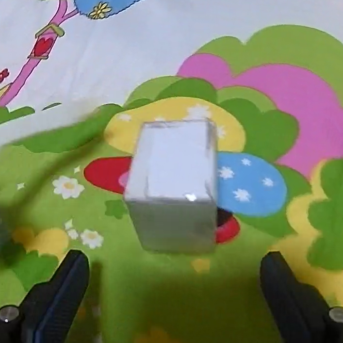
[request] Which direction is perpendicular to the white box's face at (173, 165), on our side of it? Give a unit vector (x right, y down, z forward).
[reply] (-0.14, -0.62, -0.78)
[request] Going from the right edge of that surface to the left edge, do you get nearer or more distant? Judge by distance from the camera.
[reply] more distant
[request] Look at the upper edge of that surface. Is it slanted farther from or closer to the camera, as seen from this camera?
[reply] farther
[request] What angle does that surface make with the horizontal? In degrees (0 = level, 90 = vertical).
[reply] 2 degrees
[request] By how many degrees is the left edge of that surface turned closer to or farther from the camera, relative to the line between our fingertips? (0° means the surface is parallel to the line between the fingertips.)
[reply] 8 degrees farther
